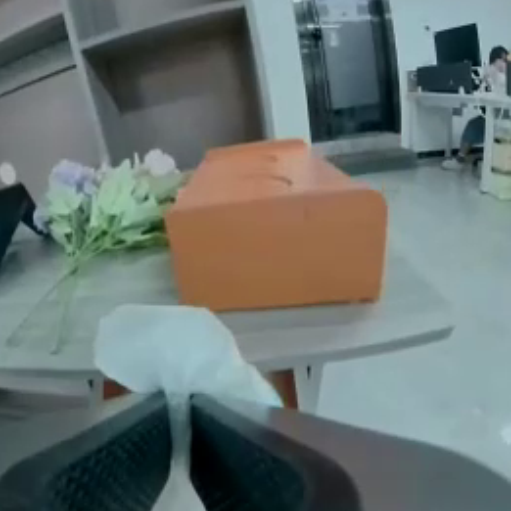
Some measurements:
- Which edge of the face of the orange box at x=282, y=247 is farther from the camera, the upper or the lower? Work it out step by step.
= Normal (right, down, forward): (0.01, 0.43, -0.90)
Result: The lower edge.
